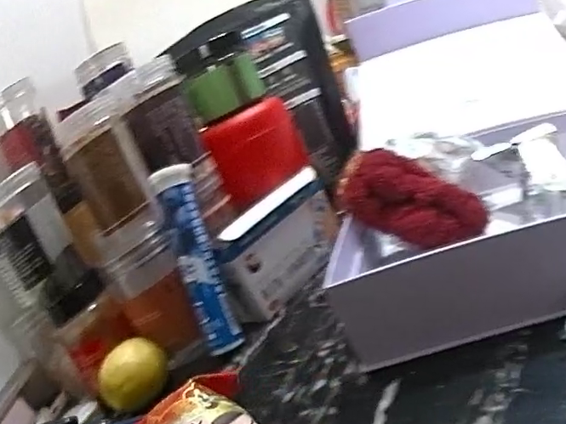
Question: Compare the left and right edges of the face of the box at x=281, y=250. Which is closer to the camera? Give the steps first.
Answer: Normal (right, down, forward): [0.64, -0.15, -0.76]
Result: left

